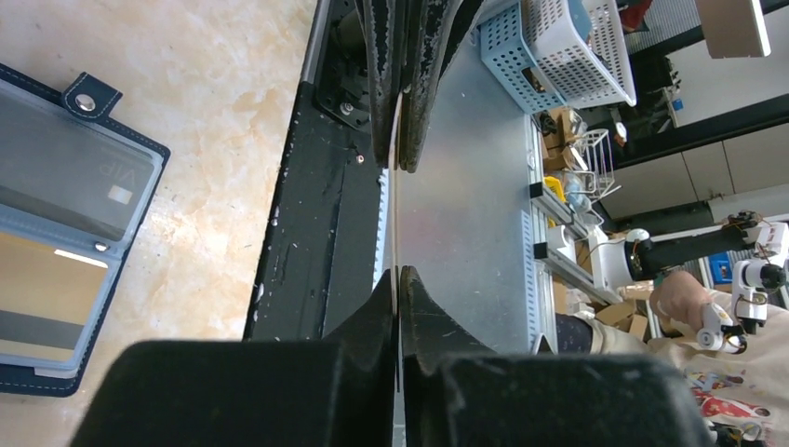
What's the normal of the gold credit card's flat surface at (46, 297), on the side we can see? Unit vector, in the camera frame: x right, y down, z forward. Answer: [0.77, -0.25, -0.59]
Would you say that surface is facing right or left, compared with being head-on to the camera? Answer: Right.
